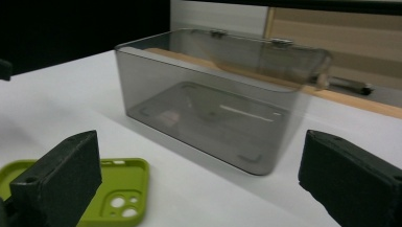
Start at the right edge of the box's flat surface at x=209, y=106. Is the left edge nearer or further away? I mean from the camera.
further away
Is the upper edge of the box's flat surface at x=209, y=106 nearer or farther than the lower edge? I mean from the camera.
nearer
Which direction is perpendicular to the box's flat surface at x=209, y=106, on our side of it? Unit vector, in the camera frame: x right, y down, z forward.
(-0.55, 0.40, -0.74)
